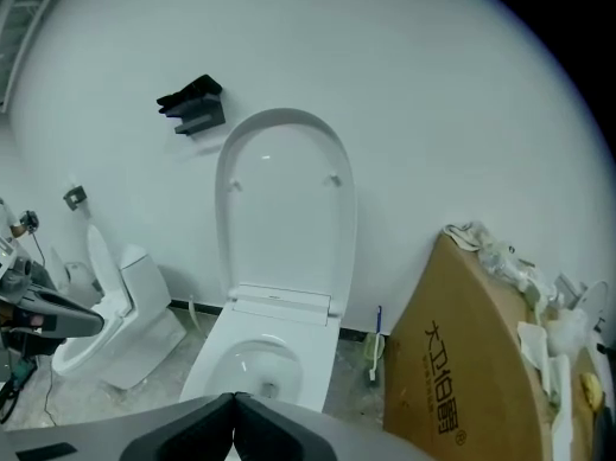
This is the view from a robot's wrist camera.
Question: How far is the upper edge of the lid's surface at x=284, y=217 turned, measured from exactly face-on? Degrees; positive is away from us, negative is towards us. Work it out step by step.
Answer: Normal (right, down, forward): (-0.08, 0.18, -0.98)
Result: -7

